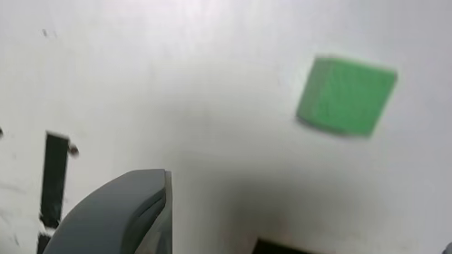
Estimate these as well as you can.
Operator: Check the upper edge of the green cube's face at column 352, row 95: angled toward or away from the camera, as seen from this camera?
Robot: Toward the camera.
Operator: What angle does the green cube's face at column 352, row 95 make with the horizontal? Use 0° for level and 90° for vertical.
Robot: 8°.
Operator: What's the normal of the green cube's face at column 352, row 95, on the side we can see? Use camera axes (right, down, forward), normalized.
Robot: (-0.07, 0.23, -0.97)
